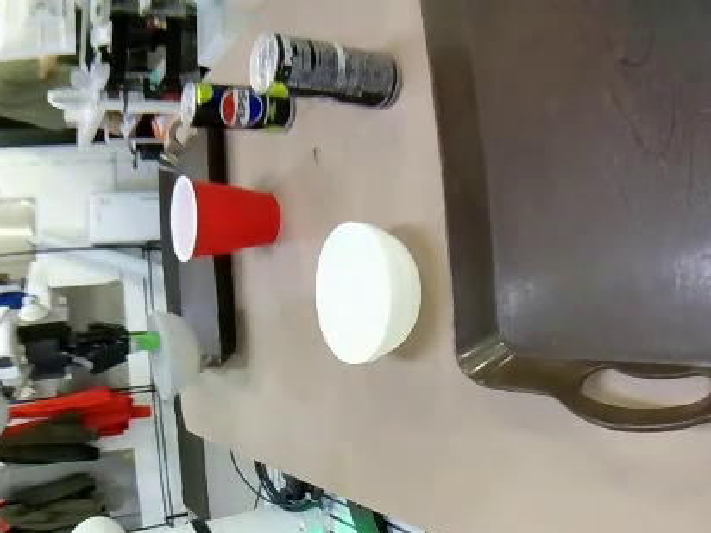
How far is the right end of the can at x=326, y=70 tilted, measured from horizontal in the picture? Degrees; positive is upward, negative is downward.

-11

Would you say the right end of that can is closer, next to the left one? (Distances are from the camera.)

no

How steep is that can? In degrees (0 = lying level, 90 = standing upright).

87°

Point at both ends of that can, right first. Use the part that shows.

x=400, y=85 and x=251, y=58

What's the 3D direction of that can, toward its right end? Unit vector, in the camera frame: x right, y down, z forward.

[0.85, 0.03, 0.53]

